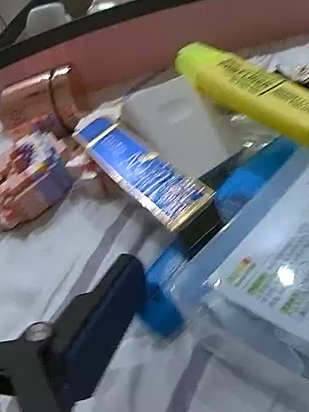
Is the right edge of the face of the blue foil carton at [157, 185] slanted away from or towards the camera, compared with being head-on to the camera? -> Towards
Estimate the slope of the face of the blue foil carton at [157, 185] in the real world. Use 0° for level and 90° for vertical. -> 7 degrees
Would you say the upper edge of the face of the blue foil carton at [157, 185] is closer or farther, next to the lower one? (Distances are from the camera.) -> Farther
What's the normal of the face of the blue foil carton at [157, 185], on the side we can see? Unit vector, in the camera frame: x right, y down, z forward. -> x=-0.35, y=-0.55, z=-0.76
